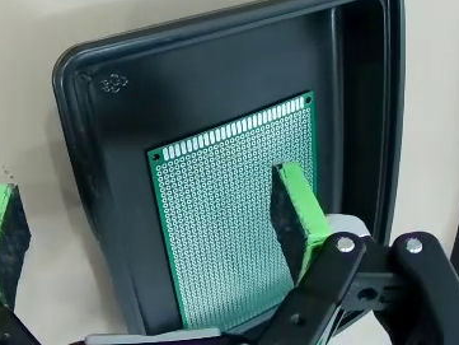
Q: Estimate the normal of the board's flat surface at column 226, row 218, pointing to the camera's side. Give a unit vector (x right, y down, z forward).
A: [0.53, 0.41, -0.74]
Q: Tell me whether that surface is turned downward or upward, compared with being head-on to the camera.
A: Downward
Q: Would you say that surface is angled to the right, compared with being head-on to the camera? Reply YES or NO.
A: YES
